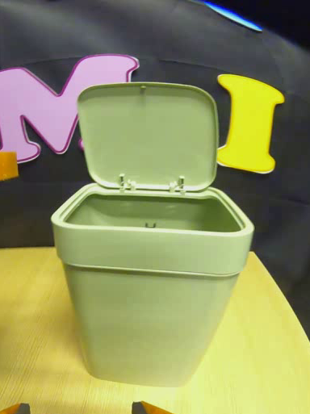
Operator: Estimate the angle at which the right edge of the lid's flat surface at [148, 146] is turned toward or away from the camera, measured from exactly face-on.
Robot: toward by 2°
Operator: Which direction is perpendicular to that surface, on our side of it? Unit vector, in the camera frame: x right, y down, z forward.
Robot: [-0.04, 0.35, -0.94]
